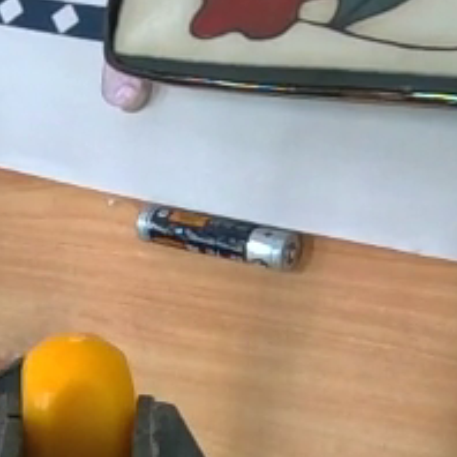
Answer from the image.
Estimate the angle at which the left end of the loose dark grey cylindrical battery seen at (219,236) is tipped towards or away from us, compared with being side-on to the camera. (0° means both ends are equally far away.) Away from us by 28 degrees
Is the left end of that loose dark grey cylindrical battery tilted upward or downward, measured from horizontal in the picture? Upward
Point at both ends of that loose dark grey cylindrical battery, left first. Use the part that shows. (137,219) and (302,253)
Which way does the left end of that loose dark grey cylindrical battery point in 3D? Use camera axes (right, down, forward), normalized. [-0.87, -0.18, 0.47]
